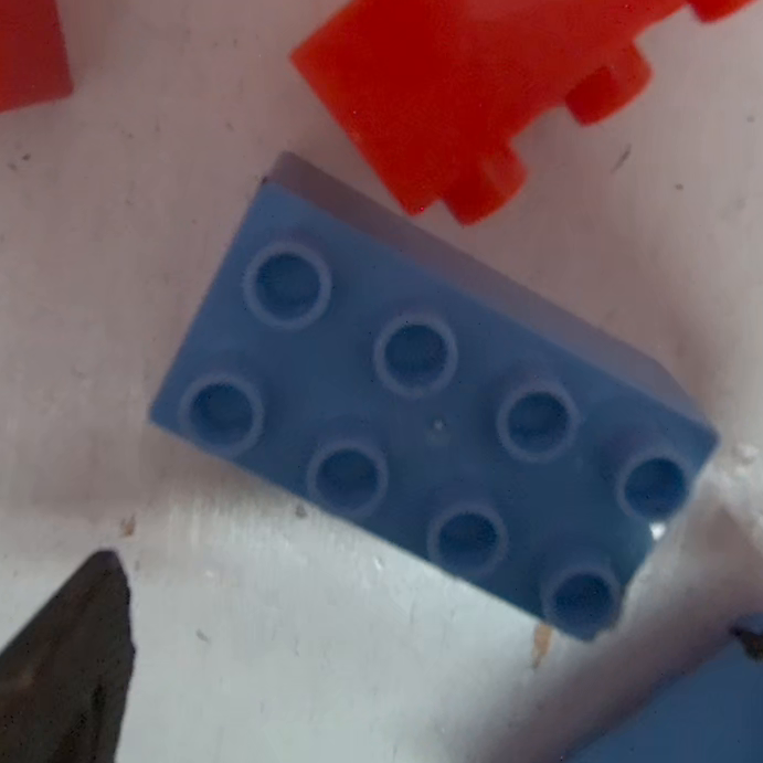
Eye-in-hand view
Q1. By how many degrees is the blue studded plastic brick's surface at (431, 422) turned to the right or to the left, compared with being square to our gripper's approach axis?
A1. 1 degree to the right

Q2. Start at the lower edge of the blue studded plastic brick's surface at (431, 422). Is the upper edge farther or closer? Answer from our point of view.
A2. closer

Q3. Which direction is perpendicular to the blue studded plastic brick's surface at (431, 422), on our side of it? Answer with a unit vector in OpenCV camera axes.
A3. x=0.02, y=0.43, z=-0.90

